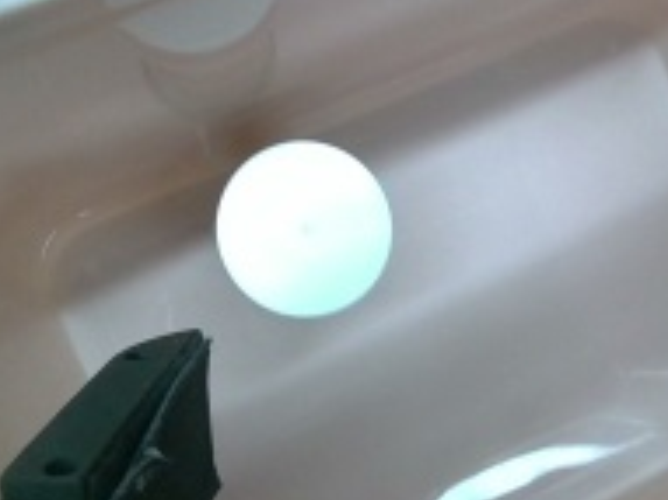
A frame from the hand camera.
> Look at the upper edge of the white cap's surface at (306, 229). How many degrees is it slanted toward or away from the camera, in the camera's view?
Away by 8 deg
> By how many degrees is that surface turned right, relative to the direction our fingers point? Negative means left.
9
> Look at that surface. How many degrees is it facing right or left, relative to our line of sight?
Right by 3 deg
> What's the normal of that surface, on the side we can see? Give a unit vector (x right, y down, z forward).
x=0.09, y=-0.11, z=-0.99
